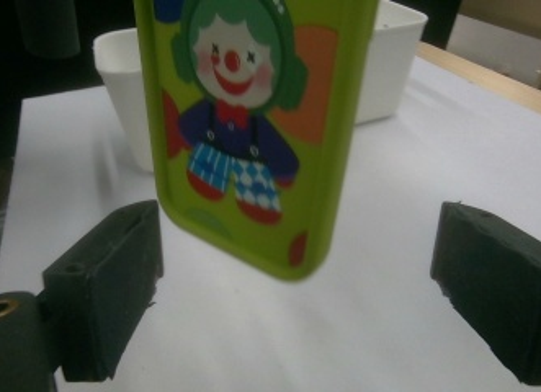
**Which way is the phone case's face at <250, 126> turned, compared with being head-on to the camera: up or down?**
Down

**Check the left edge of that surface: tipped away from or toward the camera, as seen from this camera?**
Away

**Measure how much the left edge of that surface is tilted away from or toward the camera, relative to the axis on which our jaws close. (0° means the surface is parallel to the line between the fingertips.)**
Away by 33 deg

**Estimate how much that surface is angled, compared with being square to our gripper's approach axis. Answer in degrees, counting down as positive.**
11

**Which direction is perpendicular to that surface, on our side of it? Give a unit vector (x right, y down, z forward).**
[-0.53, 0.40, -0.75]

